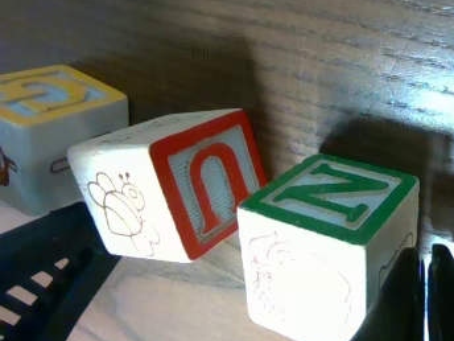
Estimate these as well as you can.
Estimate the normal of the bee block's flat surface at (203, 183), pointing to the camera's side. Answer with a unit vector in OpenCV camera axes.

[0.56, 0.08, -0.82]

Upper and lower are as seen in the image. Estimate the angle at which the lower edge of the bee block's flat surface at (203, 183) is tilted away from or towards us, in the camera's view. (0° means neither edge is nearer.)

6 deg away from us

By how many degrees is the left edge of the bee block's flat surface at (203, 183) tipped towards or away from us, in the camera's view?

32 deg towards us

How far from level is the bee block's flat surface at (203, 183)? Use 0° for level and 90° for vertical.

81 deg

